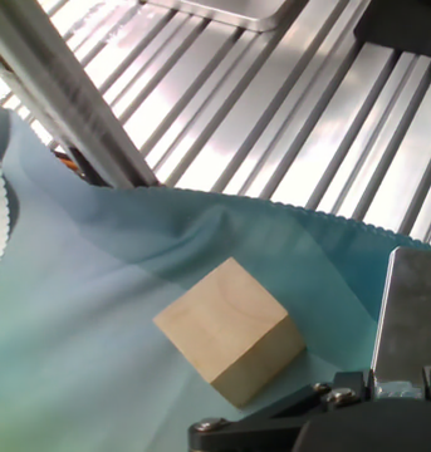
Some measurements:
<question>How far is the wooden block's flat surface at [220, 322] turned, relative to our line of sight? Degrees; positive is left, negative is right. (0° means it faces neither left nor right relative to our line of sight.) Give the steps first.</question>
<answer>Normal (right, down, forward): [-0.29, -0.52, -0.80]
Result: 18</answer>
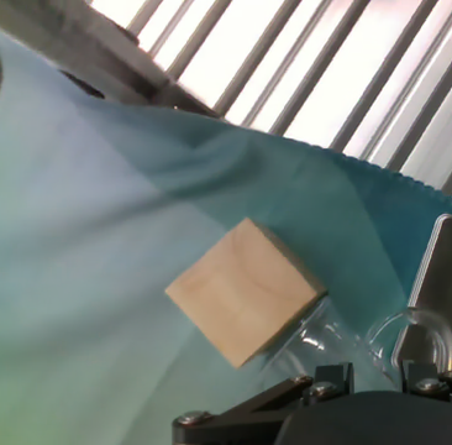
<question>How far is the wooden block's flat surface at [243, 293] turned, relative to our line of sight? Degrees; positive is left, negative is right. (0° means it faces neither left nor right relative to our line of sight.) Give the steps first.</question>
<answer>Normal (right, down, forward): [-0.27, -0.12, -0.95]
Result: 14</answer>
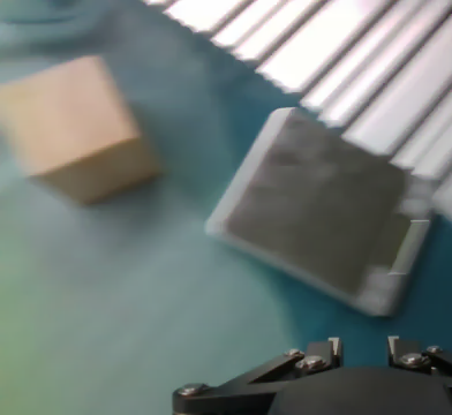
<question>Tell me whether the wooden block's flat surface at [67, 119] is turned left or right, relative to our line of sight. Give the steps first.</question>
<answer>Normal (right, down, forward): [-0.09, -0.28, -0.96]
Result: left</answer>
